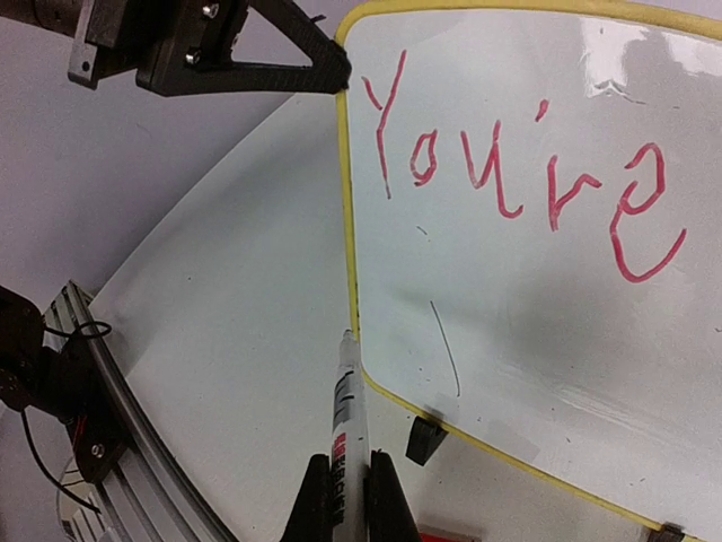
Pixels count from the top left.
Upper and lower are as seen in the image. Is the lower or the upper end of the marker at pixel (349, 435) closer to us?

lower

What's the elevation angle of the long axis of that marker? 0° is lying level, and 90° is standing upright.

34 deg

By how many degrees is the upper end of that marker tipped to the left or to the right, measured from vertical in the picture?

right by 1 deg

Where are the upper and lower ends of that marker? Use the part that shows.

(350, 330) and (348, 541)

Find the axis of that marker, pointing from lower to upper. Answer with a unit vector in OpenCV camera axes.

[-0.02, -0.29, 0.96]

